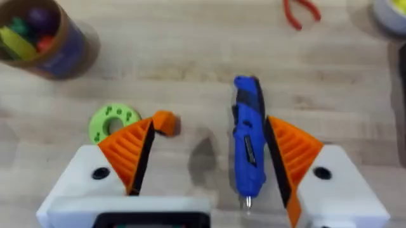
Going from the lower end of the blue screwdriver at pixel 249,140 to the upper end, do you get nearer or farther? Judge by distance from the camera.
Farther.
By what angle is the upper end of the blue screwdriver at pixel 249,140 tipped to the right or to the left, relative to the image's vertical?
0°.
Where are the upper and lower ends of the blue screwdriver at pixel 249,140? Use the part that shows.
249,75 and 249,209
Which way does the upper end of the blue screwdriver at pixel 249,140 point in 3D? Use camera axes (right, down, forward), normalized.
[0.07, -0.96, 0.29]
